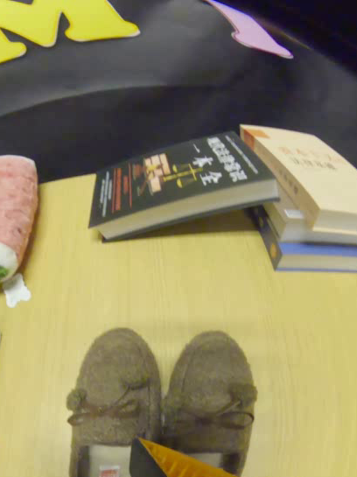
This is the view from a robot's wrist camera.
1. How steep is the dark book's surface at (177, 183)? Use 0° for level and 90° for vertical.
18 degrees
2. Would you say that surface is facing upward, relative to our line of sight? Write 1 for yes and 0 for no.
1
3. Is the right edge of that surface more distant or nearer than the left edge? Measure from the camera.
nearer
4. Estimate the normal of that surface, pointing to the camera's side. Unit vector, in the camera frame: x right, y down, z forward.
(-0.34, -0.62, -0.71)
